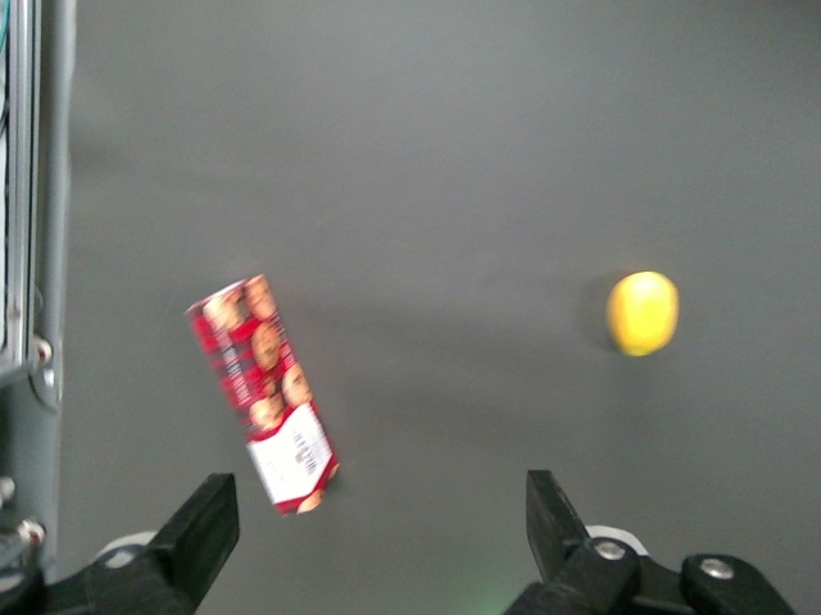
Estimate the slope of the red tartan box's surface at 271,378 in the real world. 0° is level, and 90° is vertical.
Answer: 75 degrees
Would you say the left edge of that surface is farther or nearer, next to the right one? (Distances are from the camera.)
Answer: nearer
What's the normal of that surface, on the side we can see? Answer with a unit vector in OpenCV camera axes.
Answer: [0.89, -0.23, -0.40]
